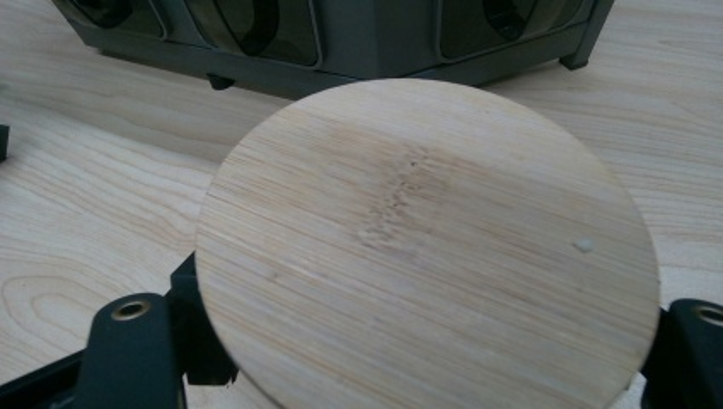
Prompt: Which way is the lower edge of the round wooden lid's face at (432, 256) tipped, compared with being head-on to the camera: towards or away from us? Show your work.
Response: Normal (right, down, forward): x=-0.01, y=-0.58, z=-0.81
Result: Towards.

